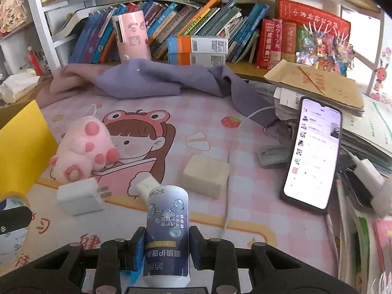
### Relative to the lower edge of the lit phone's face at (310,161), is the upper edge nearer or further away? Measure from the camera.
further away

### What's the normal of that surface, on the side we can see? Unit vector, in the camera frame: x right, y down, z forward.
(-0.24, -0.31, -0.92)

